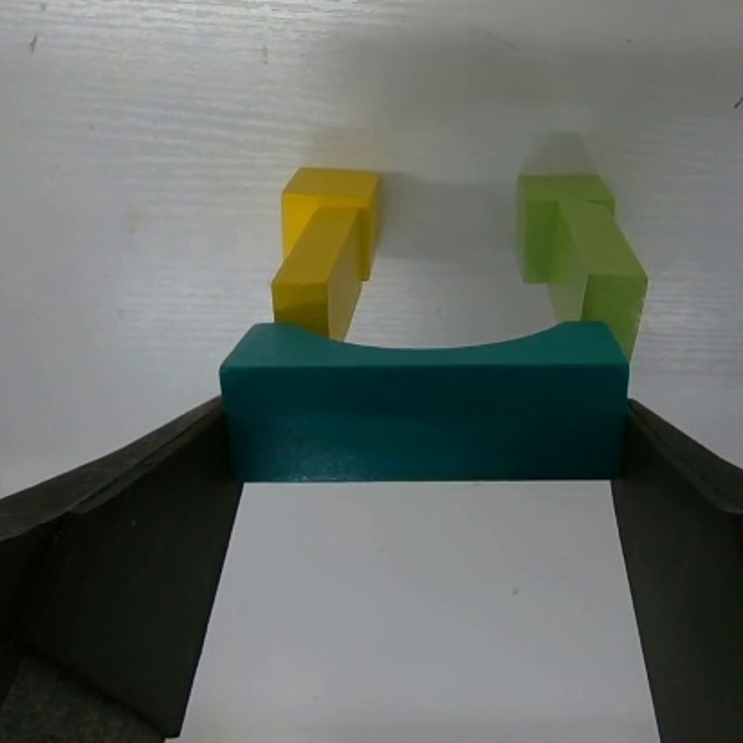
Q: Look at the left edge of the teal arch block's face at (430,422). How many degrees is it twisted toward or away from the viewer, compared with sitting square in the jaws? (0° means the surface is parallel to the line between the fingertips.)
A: 1° toward
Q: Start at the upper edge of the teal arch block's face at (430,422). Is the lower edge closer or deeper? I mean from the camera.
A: Deeper
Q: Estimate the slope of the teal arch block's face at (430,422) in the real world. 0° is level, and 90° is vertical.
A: 11°
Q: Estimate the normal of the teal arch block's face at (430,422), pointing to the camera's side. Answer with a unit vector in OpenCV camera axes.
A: [-0.11, 0.34, -0.93]
